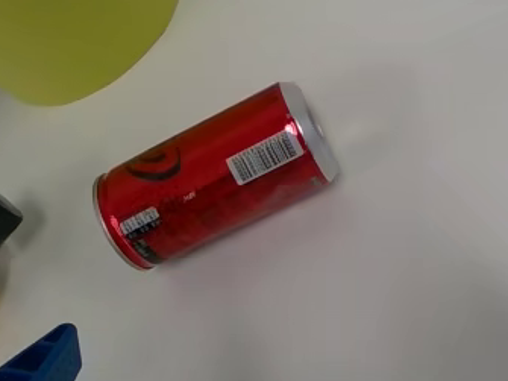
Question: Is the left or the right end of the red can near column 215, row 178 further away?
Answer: The left end.

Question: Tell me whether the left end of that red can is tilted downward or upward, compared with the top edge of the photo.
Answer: Downward.

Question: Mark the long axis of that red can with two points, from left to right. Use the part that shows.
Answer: column 108, row 237 and column 317, row 123

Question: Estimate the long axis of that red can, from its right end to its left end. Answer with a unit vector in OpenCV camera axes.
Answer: x=-0.86, y=0.46, z=0.20

